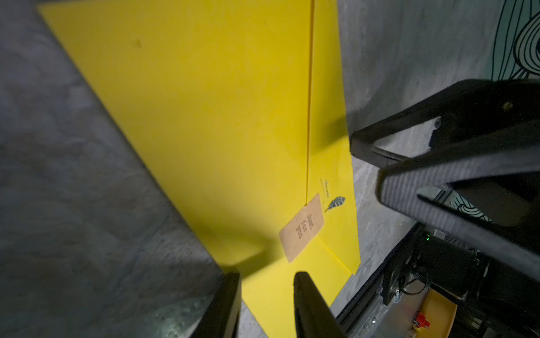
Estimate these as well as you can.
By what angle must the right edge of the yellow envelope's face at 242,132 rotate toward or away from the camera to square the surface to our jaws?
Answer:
turn it toward the camera by 36°
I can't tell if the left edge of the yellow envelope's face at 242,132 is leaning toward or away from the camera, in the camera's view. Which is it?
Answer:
toward
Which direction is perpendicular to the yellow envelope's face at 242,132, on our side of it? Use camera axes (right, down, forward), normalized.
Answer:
(0.60, 0.24, -0.76)
